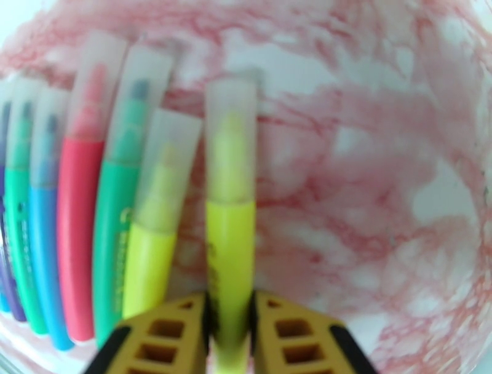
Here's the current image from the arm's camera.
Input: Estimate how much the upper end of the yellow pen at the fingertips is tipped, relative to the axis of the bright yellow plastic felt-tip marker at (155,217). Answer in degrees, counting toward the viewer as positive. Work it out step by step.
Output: Ends: upper (231,77); lower (230,373)
Axis, lower to upper (right, down, forward): x=0.01, y=-1.00, z=-0.09
Other ends: upper (178,113); lower (141,321)
Other axis, lower to upper: x=0.23, y=-0.97, z=-0.06
Result: 1
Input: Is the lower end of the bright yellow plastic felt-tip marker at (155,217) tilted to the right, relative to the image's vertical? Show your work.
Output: Ends: lower (141,321); upper (178,113)
Result: No
